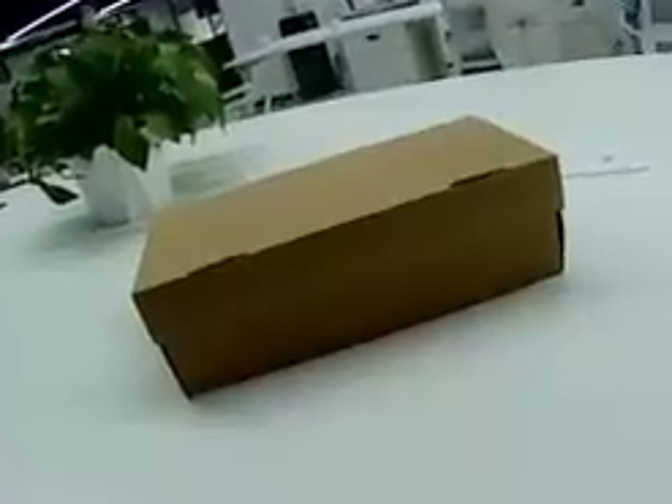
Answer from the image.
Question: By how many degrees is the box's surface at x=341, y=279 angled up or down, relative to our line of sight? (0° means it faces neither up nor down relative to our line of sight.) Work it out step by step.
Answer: Normal (right, down, forward): (0.19, 0.41, -0.89)
Result: down by 27°

